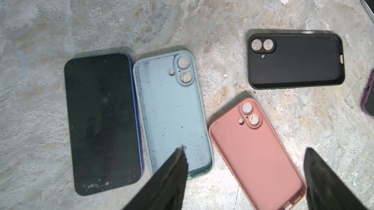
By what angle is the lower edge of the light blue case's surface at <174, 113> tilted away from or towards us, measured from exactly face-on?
11° away from us
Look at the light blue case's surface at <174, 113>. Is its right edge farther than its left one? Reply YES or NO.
NO
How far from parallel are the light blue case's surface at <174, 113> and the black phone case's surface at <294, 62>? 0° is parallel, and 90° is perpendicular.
1°
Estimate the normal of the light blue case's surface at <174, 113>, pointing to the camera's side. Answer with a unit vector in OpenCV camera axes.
x=-0.13, y=0.15, z=-0.98
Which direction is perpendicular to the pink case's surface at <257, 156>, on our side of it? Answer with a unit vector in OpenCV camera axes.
x=-0.11, y=0.15, z=-0.98
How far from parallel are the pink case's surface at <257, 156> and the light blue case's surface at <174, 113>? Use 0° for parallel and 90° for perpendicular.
2°
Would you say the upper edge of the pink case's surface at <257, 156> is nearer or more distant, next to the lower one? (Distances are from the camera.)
nearer
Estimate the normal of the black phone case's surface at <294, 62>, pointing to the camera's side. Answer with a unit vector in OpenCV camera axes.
x=-0.12, y=0.14, z=-0.98
